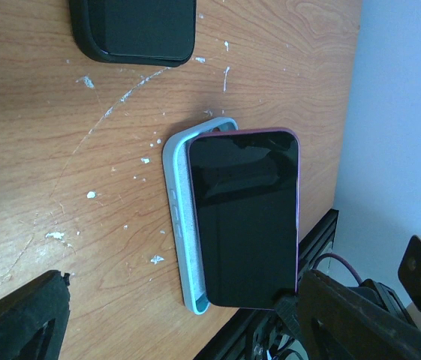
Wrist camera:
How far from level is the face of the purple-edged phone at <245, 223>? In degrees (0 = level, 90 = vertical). 62°
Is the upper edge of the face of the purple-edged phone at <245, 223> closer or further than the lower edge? closer
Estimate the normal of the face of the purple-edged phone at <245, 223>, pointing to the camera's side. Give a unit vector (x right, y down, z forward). [-0.13, 0.39, -0.91]
